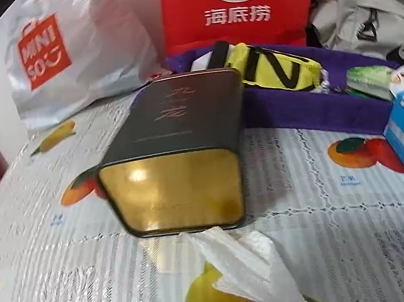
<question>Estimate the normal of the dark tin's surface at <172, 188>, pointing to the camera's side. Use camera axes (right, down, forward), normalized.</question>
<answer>[-0.09, 0.59, -0.80]</answer>
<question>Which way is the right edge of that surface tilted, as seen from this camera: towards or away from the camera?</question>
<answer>Towards the camera</answer>
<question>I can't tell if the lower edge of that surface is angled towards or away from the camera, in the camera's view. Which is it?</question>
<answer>Away from the camera</answer>
